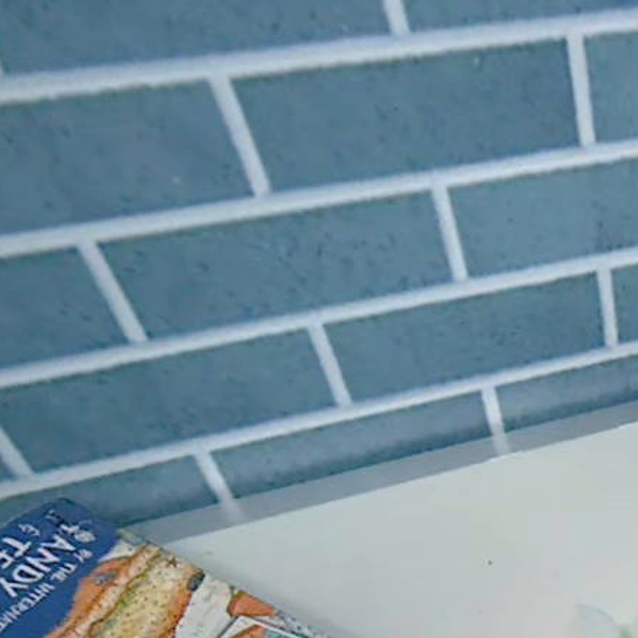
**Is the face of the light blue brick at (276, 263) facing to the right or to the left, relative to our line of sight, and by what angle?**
9° right

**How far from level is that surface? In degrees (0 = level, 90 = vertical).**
90°

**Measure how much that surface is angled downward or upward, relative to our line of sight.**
30° down

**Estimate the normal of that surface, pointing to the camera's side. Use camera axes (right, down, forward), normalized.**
(0.16, 0.52, -0.84)

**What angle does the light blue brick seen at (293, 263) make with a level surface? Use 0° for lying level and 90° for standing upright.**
0°

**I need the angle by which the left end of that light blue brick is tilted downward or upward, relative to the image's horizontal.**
10° down

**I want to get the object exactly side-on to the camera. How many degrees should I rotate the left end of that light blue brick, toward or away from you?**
0°

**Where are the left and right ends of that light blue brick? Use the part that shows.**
(123, 294) and (448, 236)

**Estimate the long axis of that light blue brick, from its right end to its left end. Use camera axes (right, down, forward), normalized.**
(-0.96, 0.29, 0.00)

